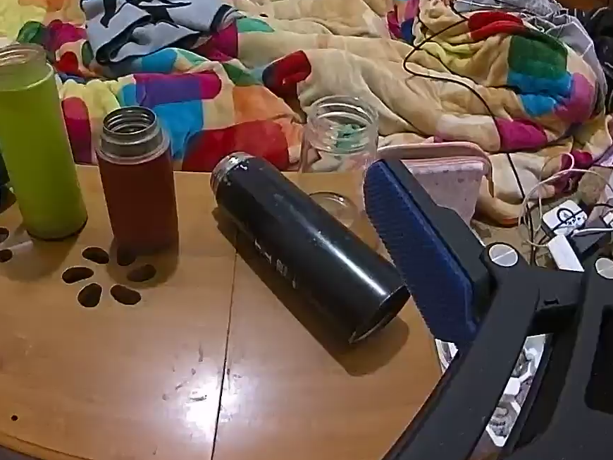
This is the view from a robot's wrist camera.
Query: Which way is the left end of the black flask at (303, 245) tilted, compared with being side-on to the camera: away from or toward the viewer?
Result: Away from the viewer
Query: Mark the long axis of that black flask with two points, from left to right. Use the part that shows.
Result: (218, 164) and (390, 323)
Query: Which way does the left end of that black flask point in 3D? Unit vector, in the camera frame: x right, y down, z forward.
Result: [-0.63, -0.58, 0.51]
